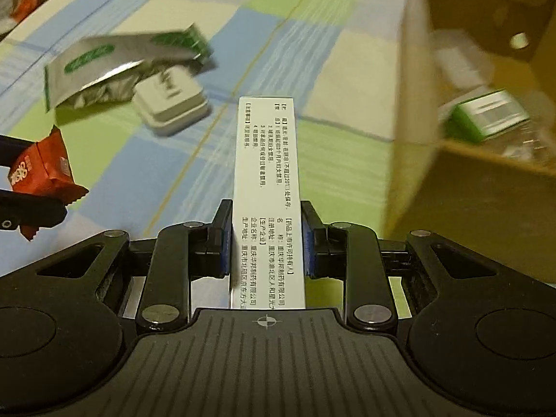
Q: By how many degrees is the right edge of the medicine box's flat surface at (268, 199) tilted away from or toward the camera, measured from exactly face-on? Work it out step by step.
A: Normal (right, down, forward): (0.04, -0.41, -0.91)
Result: Away by 1°
